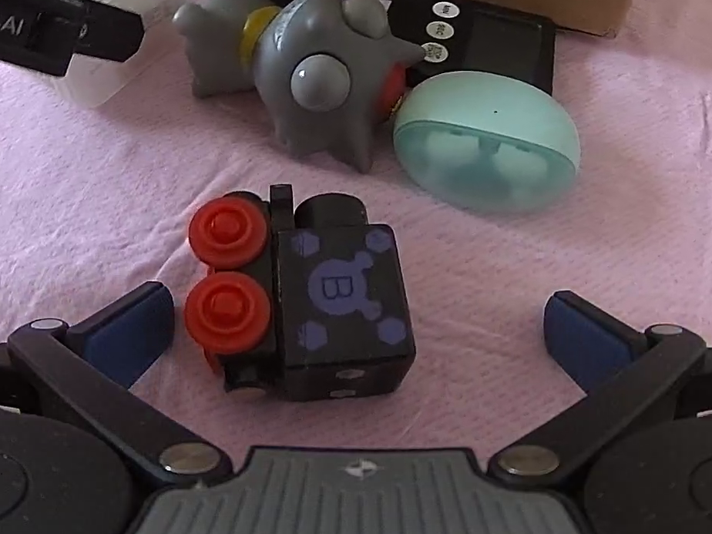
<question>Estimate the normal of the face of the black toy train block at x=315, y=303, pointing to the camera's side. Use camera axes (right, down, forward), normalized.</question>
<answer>x=0.05, y=-0.45, z=-0.89</answer>
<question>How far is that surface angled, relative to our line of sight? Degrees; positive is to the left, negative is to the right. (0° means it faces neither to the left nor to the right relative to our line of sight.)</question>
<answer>0</answer>
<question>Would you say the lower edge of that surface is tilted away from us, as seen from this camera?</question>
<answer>no</answer>
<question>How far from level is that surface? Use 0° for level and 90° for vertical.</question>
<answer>3 deg</answer>
